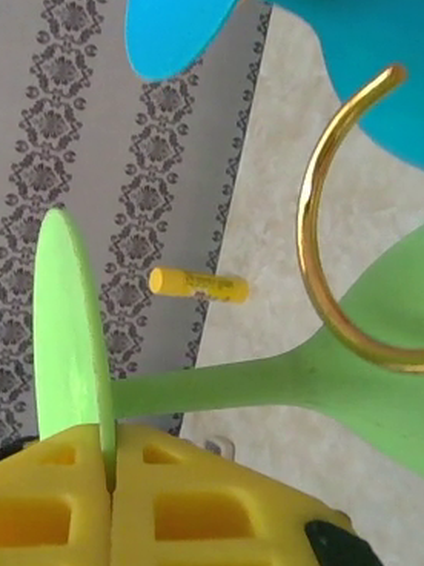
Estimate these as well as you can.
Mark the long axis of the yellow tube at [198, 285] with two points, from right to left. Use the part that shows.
[248, 291] and [149, 280]
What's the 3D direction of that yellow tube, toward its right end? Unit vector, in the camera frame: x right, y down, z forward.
[0.83, 0.09, 0.55]
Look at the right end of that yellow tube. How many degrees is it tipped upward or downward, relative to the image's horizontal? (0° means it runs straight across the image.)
Downward by 7°
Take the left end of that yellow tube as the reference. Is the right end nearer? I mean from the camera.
No
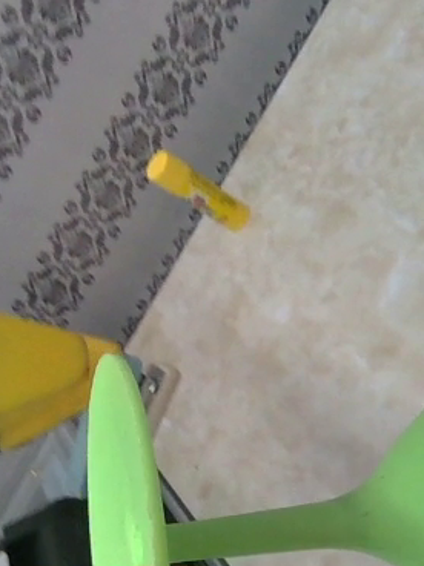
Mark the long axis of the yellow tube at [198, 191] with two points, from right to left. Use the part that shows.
[246, 223] and [150, 159]
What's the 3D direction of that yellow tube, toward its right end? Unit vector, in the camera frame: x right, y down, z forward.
[0.69, 0.39, 0.61]
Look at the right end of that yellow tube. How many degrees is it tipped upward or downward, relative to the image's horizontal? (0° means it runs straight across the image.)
Downward by 34°
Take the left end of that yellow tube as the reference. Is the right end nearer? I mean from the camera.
No
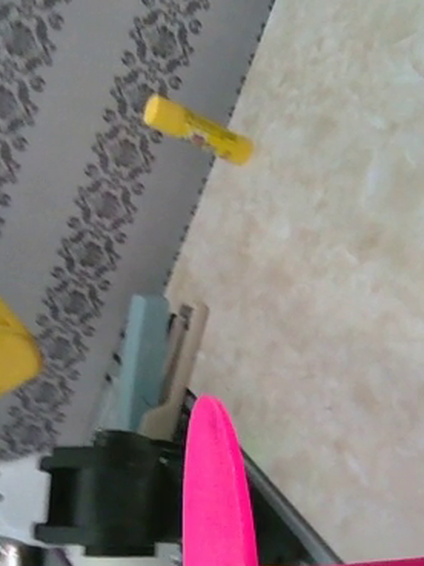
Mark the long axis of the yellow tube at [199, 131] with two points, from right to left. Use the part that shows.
[250, 157] and [146, 104]
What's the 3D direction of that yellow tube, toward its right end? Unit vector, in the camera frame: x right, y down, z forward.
[0.82, 0.27, 0.51]
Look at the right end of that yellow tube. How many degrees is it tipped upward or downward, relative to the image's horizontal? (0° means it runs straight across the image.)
Downward by 27°
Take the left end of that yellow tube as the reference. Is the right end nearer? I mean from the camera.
No
